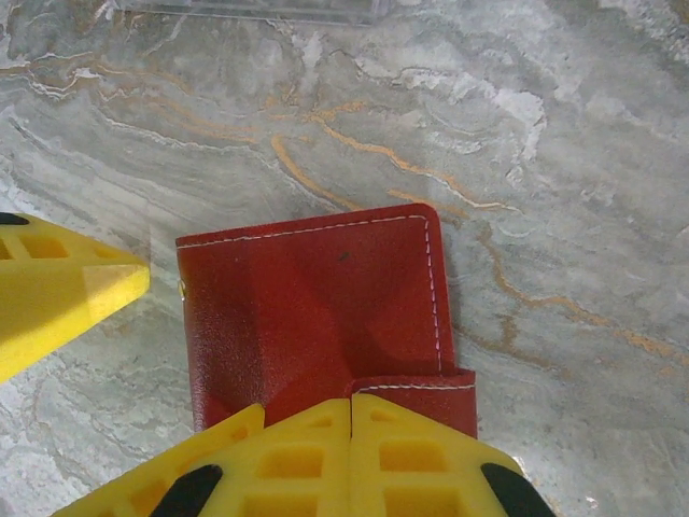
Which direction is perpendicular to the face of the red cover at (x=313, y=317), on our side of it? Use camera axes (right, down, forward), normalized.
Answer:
x=-0.33, y=0.04, z=-0.94
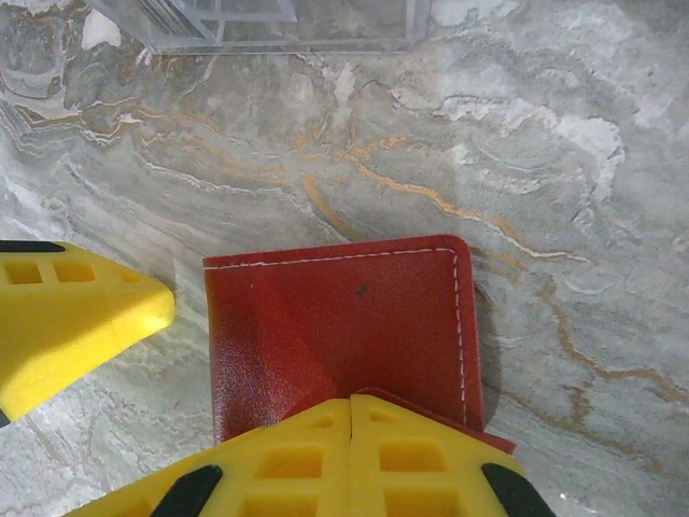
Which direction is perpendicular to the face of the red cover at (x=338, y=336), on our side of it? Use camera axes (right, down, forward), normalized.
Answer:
x=-0.51, y=-0.01, z=-0.86
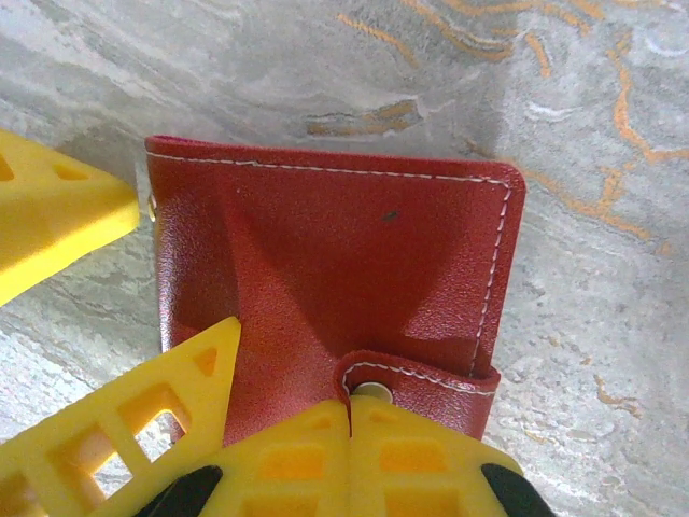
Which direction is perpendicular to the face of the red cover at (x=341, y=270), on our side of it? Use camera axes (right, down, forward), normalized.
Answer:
x=-0.22, y=0.33, z=-0.92
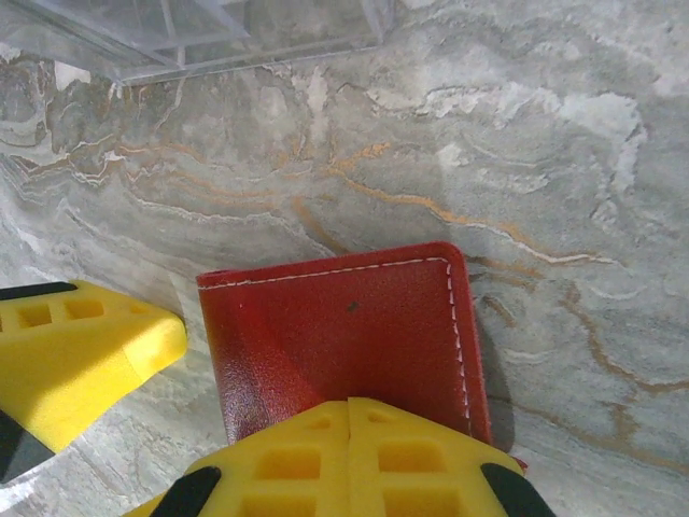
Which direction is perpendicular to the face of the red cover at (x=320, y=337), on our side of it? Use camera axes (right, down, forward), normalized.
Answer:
x=-0.50, y=0.12, z=-0.86
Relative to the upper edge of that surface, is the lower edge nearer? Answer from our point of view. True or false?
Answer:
False
